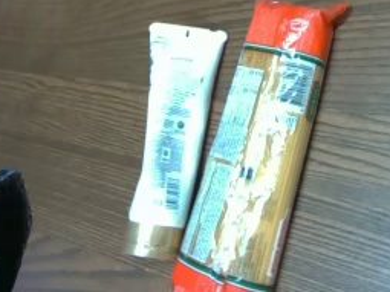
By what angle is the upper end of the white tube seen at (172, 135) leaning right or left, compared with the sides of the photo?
right by 8°
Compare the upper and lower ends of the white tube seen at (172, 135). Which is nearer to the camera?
lower
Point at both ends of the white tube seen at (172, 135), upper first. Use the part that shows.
(187, 26) and (155, 257)
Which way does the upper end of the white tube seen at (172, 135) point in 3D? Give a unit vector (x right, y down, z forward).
x=0.10, y=-0.98, z=0.16
